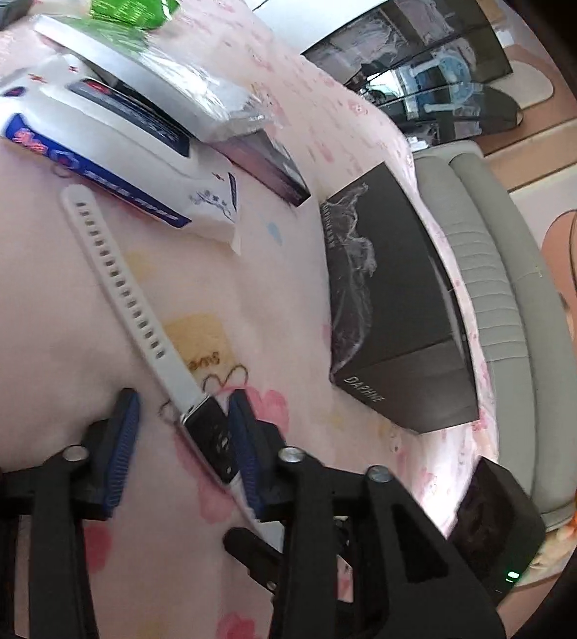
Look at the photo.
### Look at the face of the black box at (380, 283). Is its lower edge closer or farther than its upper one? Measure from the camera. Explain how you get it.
Normal (right, down, forward): x=-0.60, y=-0.45, z=-0.66
Result: closer

